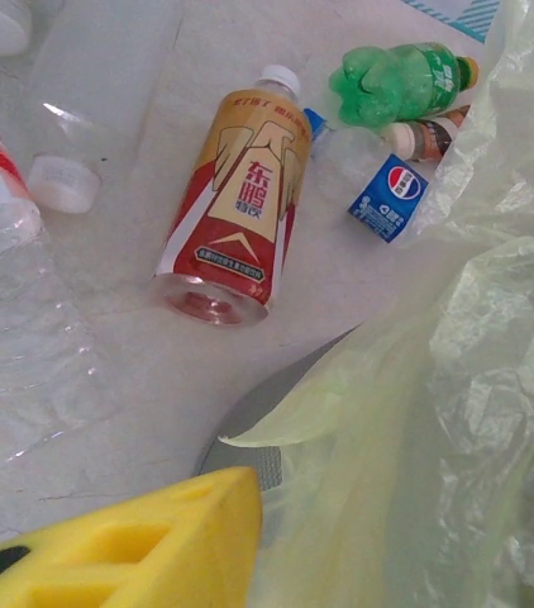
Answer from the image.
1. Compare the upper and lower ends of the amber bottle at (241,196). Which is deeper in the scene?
upper
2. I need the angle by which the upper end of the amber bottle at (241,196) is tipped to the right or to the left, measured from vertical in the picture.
17° right
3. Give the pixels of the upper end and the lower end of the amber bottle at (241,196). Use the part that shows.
(280,65) and (204,321)
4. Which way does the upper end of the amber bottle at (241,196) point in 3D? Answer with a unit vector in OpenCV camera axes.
(0.21, -0.90, 0.37)
